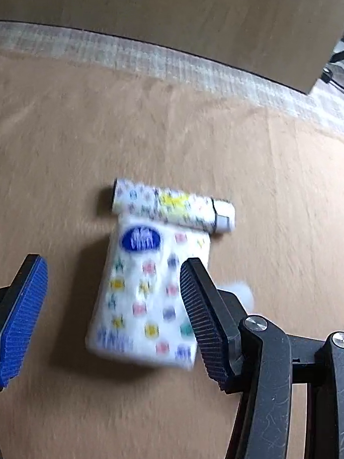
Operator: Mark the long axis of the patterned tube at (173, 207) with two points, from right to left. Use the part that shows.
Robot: (235, 222) and (112, 191)
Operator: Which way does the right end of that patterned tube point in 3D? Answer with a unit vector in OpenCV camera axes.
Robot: (0.94, 0.23, 0.24)
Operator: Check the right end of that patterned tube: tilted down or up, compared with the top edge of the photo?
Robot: Down.
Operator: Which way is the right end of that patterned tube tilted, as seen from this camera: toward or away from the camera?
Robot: Away from the camera.
